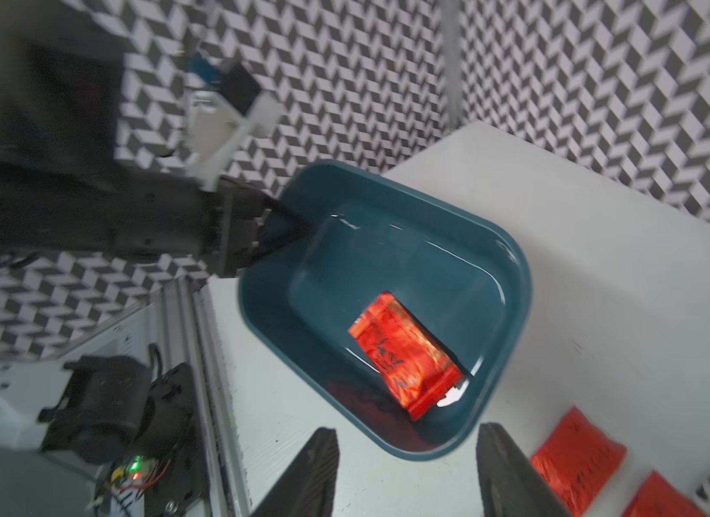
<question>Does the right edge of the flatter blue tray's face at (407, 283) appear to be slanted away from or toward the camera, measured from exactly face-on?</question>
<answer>toward the camera</answer>
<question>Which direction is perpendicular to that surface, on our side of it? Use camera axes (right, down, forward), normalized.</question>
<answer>(-0.42, -0.33, -0.85)</answer>
